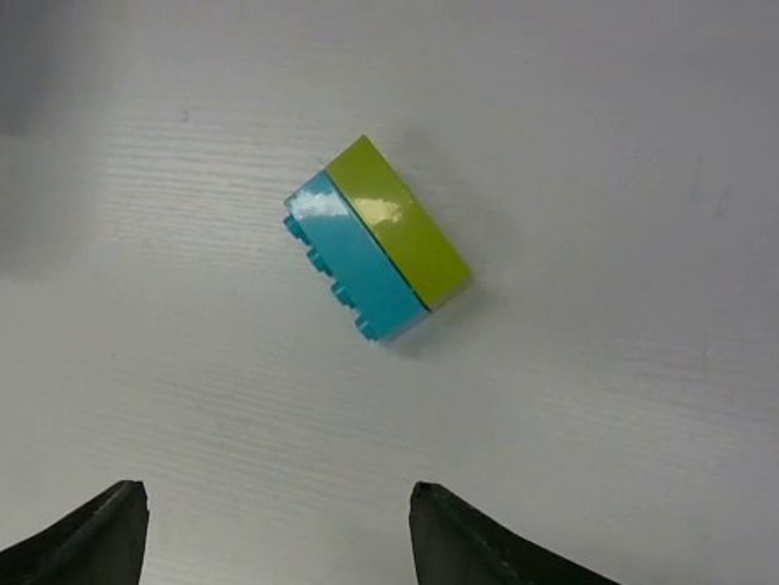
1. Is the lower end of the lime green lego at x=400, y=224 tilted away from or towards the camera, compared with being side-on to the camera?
Towards.
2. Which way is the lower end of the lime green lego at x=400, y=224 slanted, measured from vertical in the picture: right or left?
Right.
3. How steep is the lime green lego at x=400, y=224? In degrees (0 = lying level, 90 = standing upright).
0 degrees.
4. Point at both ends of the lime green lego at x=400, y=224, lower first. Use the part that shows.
x=454, y=296 and x=345, y=150
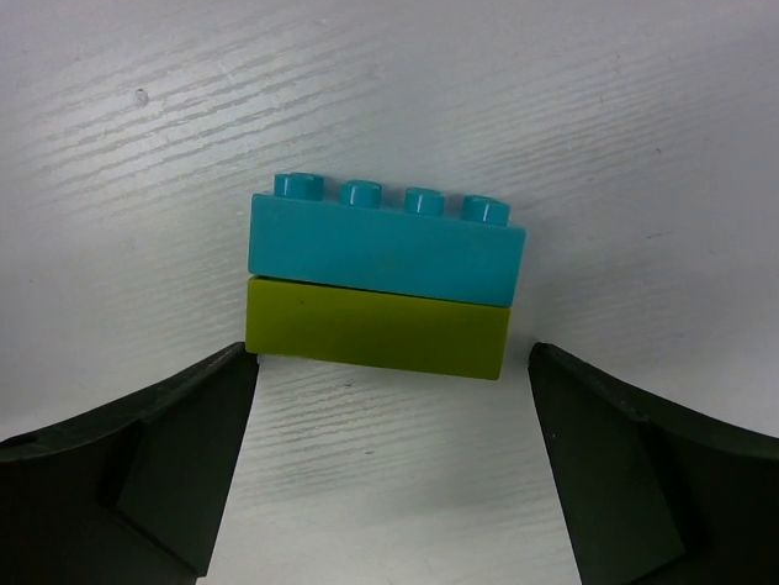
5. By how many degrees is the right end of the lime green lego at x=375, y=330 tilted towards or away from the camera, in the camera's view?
Towards by 1 degree.
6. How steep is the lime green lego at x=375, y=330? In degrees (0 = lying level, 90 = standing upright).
1 degree.
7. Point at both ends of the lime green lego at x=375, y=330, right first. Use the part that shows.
x=506, y=347 and x=243, y=314
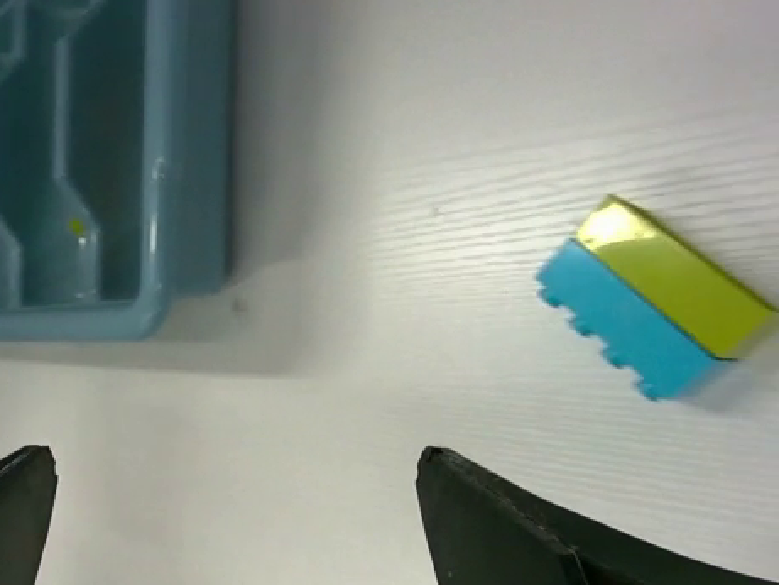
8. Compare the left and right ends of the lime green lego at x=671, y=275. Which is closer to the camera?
Right.
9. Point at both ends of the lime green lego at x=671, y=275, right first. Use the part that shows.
x=757, y=342 and x=592, y=213
